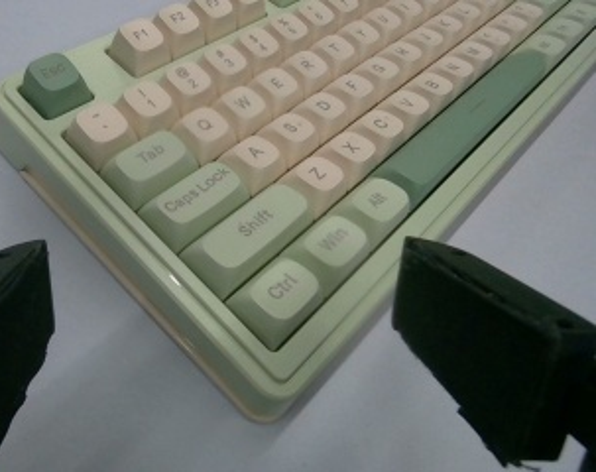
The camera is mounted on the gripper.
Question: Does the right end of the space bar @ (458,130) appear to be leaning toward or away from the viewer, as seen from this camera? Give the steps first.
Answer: Ends: right (543,55); left (391,191)
Axis, left to right (right, down, forward): x=0.60, y=-0.52, z=0.61
Result: away from the viewer

